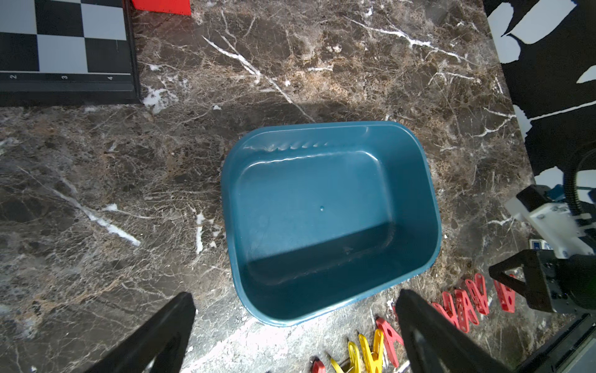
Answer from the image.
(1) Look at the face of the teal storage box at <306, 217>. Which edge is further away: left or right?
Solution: The right edge.
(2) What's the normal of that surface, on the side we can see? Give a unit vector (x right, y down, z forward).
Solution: [0.36, -0.15, -0.92]
